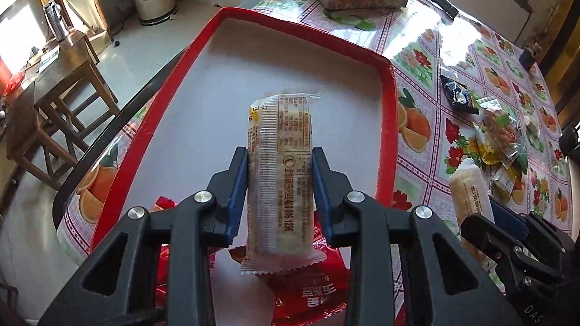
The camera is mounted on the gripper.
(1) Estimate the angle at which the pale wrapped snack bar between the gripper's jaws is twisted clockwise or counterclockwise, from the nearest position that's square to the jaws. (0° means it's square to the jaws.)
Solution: 1 degree clockwise
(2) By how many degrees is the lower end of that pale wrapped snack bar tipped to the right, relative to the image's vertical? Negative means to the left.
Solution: -1
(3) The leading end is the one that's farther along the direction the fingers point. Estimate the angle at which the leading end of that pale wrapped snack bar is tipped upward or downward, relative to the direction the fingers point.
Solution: 49 degrees upward
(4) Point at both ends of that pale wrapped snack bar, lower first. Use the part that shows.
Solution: (279, 277) and (281, 92)
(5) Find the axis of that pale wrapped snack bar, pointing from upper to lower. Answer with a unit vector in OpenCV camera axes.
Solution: (0.00, 0.99, -0.15)
